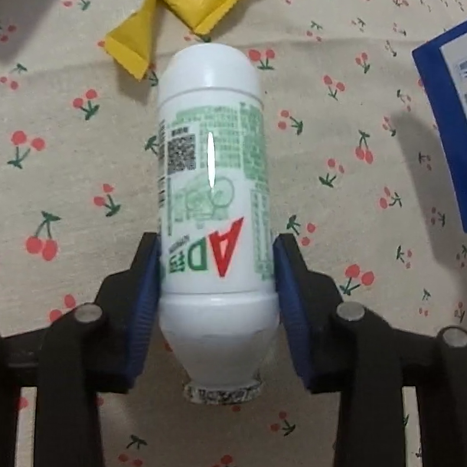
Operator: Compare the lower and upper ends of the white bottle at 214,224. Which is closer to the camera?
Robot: lower
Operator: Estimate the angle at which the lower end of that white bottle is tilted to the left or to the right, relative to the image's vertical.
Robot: 2 deg right
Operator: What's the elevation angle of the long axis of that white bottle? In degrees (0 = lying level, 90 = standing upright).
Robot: 2 deg
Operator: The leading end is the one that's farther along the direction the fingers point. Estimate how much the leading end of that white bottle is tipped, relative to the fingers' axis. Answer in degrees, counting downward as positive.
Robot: -57
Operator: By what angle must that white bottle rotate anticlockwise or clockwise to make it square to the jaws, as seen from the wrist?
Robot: turn it 2 deg clockwise
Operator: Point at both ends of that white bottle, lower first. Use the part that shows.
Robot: 220,403 and 208,43
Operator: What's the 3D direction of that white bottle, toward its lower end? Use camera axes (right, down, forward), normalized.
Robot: (0.04, 0.99, -0.09)
